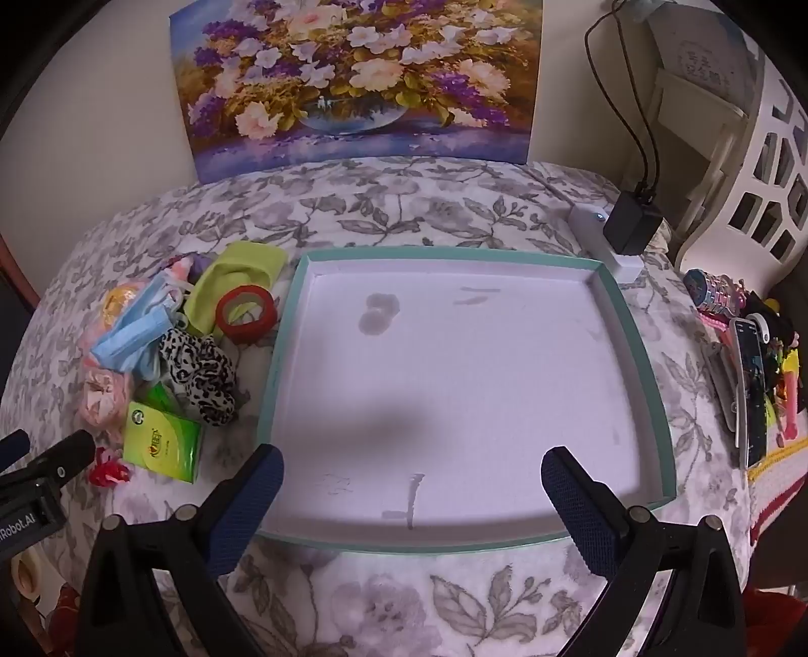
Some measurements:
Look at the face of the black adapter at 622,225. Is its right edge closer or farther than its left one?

Closer

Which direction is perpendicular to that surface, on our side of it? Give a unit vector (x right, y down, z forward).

(-0.99, 0.15, -0.06)

